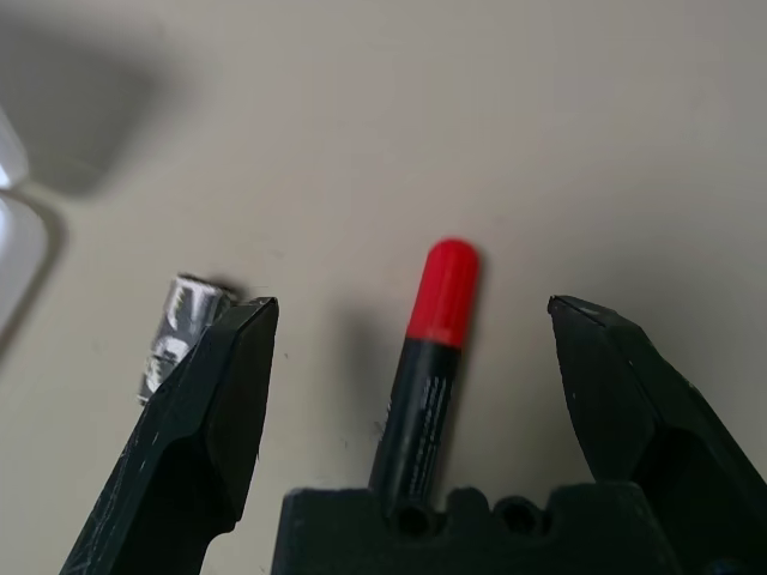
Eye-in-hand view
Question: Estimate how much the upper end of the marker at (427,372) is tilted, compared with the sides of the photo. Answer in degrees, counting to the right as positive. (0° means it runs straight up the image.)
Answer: 12

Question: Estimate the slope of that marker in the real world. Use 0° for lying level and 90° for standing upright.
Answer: 2°

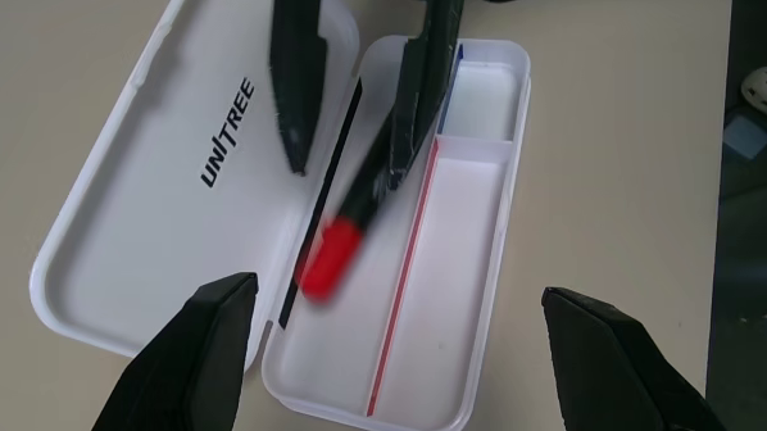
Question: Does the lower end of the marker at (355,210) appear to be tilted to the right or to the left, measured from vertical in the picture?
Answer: Left

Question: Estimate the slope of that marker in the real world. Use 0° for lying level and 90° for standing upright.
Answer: 0°

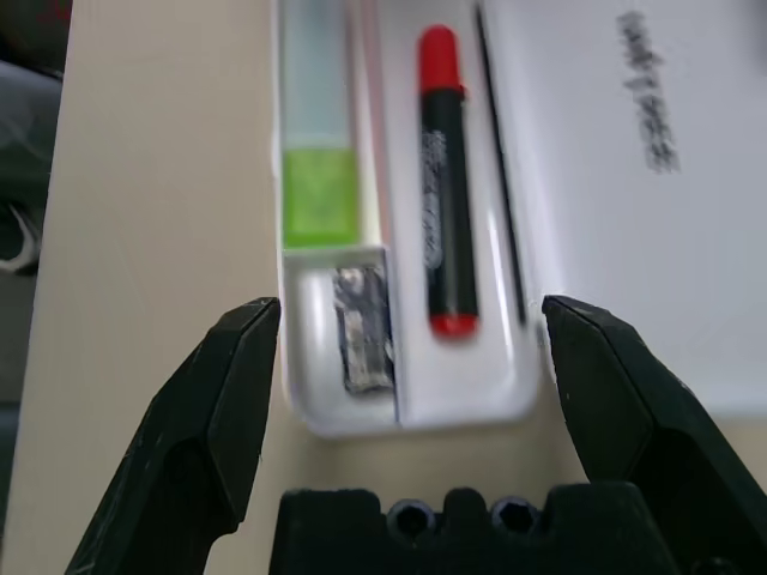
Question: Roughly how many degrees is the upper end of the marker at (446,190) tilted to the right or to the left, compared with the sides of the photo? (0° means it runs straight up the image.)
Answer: 3° left

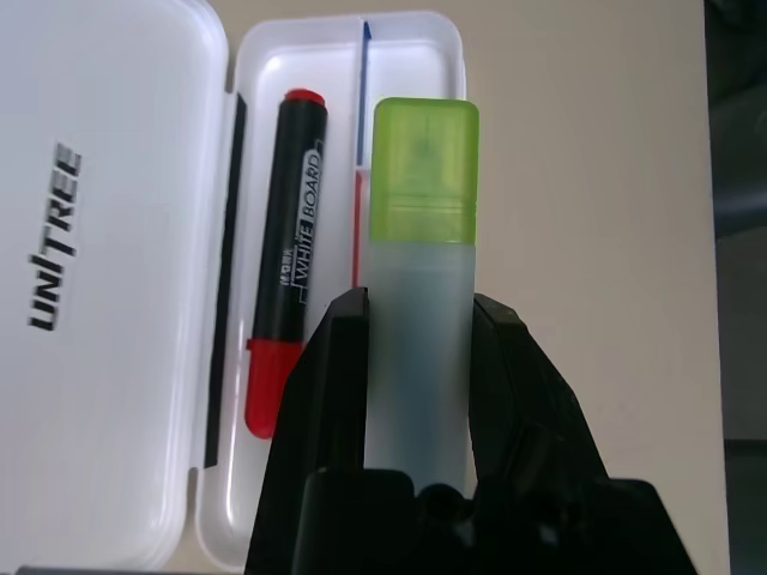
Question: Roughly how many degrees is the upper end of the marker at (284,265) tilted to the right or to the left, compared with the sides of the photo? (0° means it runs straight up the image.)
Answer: 7° right

